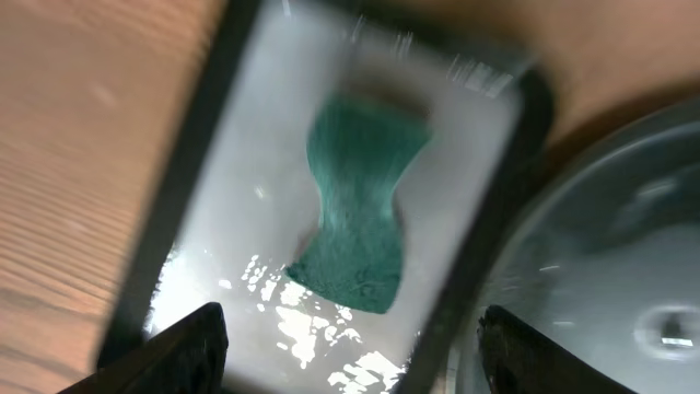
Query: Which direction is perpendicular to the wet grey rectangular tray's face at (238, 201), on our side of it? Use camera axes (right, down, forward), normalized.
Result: x=-0.05, y=0.08, z=-1.00
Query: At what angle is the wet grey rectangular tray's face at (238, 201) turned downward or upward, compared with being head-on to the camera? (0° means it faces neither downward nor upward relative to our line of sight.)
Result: Down by 6°
